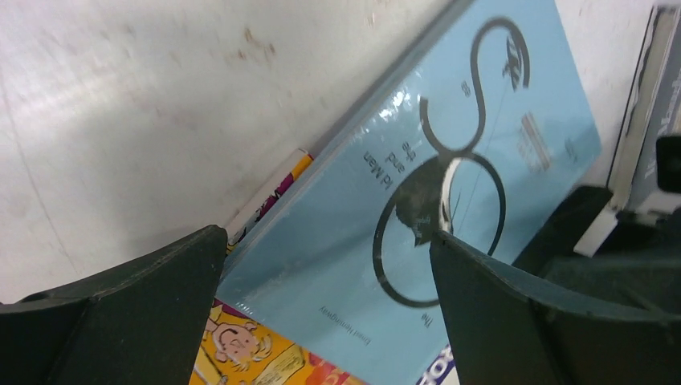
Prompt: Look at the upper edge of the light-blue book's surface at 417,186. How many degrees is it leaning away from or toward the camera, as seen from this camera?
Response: Toward the camera by 16 deg

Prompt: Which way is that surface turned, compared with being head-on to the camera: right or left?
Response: Right

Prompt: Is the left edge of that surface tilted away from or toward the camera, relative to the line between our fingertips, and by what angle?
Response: Toward the camera by 27 deg

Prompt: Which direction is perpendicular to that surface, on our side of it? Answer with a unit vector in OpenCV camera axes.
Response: x=0.45, y=0.23, z=-0.86

